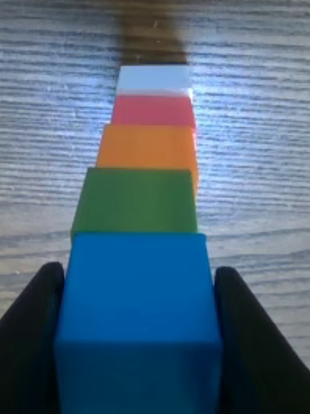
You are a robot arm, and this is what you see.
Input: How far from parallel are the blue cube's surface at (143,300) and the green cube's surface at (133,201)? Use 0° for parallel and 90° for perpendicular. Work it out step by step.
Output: Normal (right, down, forward): (0.04, -0.78, -0.62)
Other normal: (0.00, -0.76, -0.65)
Result: 3 degrees
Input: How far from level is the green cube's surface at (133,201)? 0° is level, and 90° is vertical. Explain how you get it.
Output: Normal (right, down, forward): (0.00, -0.76, -0.65)
Up: (0.01, 0.54, -0.84)
Result: 82 degrees
